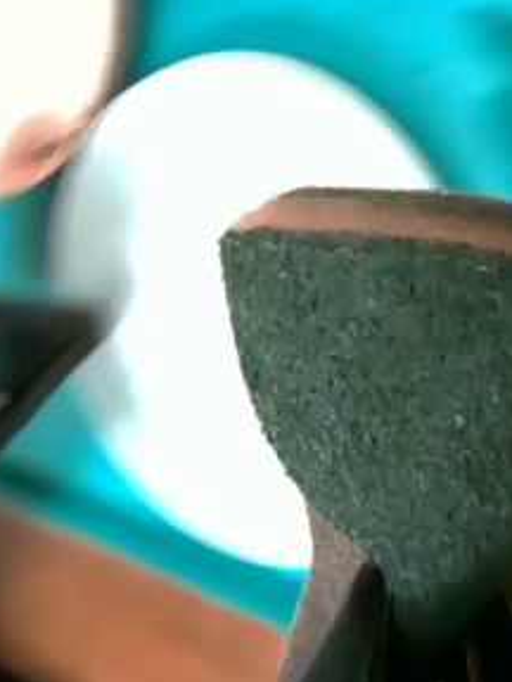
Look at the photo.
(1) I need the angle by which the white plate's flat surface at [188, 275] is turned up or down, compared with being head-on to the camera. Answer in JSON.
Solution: {"direction": "down", "degrees": 15}
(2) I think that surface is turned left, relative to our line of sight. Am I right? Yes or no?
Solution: Yes.
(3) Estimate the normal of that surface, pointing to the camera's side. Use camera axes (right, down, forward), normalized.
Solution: x=-0.61, y=0.25, z=-0.75
